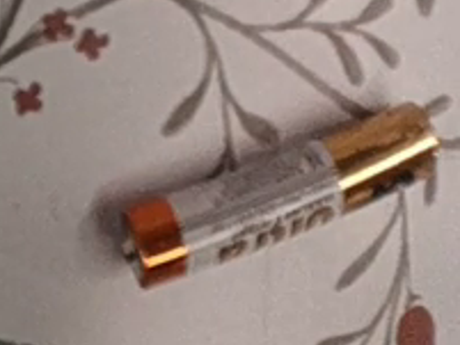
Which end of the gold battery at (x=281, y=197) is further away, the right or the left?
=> Right
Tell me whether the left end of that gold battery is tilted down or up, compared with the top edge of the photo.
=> Down
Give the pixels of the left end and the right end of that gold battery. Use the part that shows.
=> (x=126, y=256) and (x=433, y=127)
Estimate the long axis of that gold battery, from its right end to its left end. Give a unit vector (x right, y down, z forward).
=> x=-0.91, y=0.32, z=-0.28
